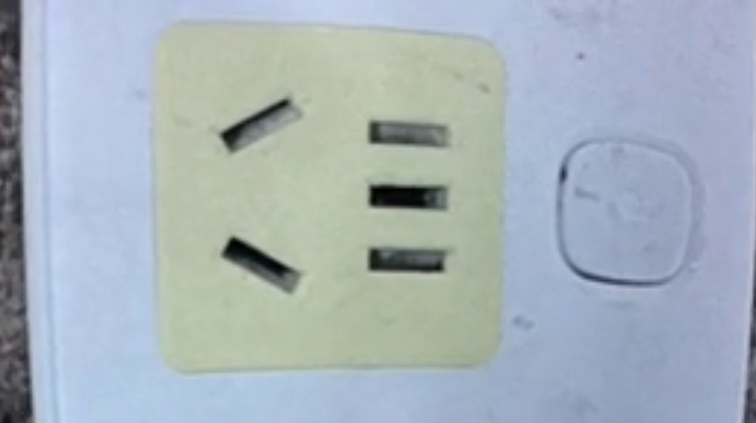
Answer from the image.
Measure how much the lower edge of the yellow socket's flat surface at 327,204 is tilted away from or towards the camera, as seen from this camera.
5° towards
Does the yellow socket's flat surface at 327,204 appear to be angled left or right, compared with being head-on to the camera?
right
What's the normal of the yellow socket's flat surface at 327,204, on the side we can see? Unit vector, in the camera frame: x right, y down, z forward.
x=0.27, y=-0.07, z=-0.96
